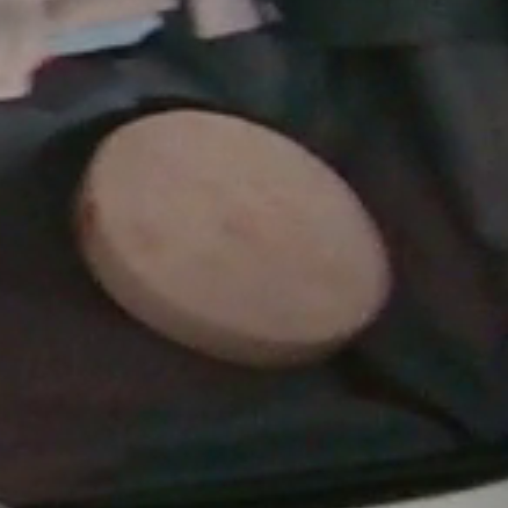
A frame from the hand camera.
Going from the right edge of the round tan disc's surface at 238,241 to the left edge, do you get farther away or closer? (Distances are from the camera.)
closer
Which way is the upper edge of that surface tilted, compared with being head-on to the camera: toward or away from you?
away
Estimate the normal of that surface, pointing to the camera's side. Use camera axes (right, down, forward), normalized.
[0.49, -0.54, -0.69]
